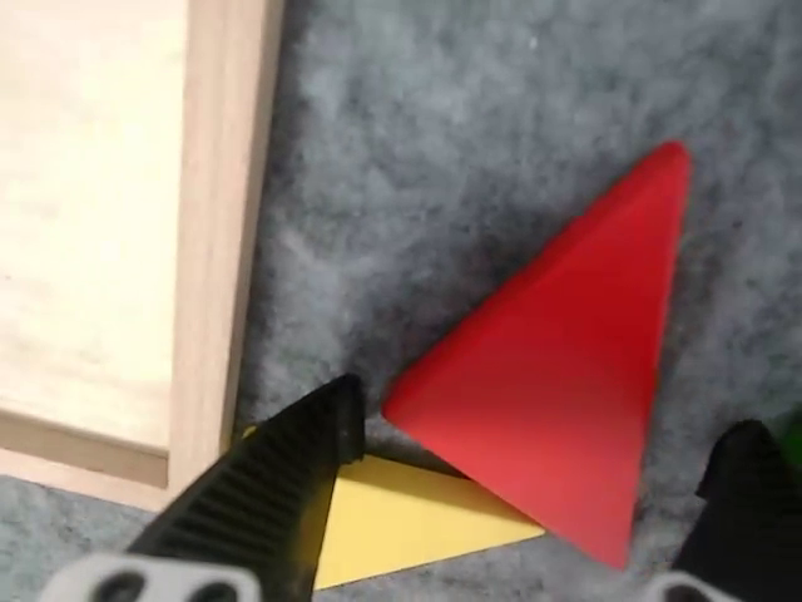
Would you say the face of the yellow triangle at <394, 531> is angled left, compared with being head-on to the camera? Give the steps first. Normal (right, down, forward): [-0.11, 0.56, -0.82]
Result: yes
